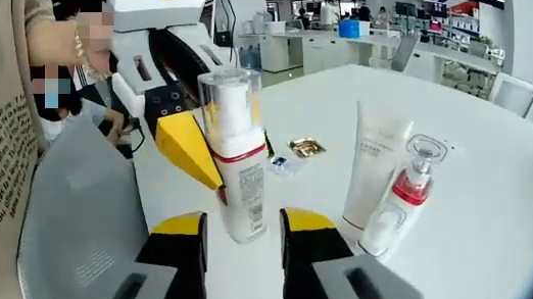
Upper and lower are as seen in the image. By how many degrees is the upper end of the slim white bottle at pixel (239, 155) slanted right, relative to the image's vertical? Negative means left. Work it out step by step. Ends: upper (230, 68); lower (248, 242)
Result: -6
